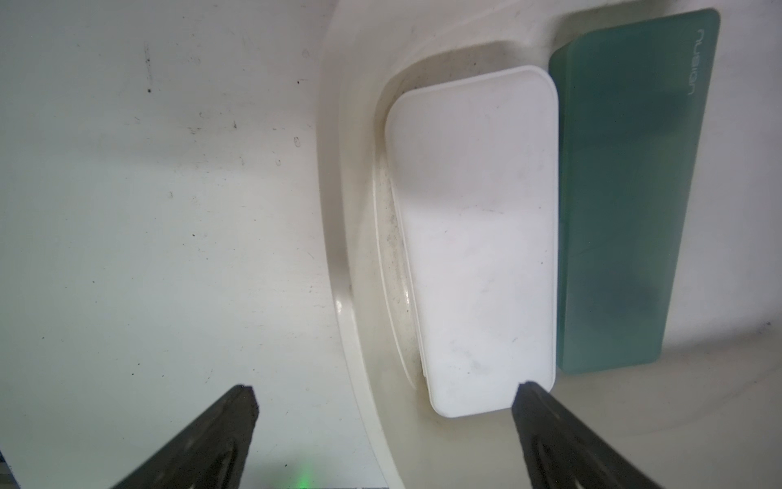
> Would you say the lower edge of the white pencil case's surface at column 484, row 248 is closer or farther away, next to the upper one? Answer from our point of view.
farther away
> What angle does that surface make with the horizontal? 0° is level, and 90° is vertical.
2 degrees
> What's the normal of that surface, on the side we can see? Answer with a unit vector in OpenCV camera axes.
x=0.06, y=0.30, z=-0.95
